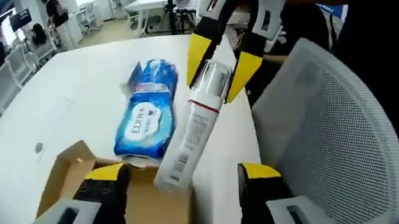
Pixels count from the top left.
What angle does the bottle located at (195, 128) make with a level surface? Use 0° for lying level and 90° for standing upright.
32°.

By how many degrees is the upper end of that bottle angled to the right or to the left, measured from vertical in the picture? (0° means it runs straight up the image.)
23° to the right.

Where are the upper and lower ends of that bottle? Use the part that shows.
(221, 63) and (166, 191)

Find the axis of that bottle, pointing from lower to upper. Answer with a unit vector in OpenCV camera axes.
x=0.38, y=-0.92, z=0.10

